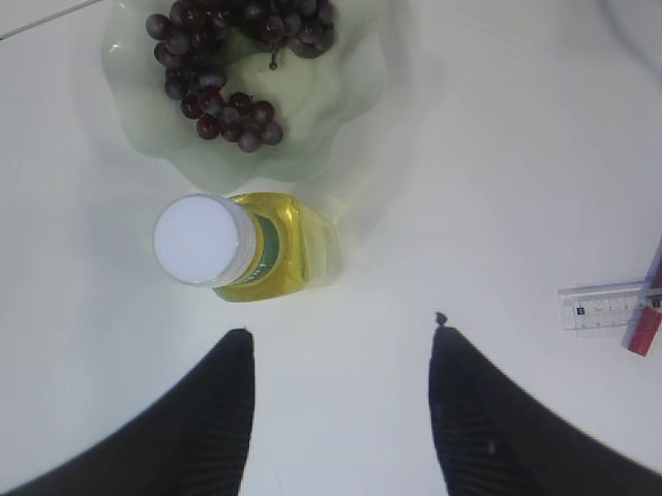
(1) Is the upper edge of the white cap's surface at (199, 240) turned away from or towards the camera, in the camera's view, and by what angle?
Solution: 3 deg away
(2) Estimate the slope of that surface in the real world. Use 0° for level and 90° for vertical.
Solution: 2 deg
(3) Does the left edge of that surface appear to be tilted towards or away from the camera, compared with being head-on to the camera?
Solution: away
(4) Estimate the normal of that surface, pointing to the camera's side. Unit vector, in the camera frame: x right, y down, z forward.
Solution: (-0.13, -0.03, -0.99)
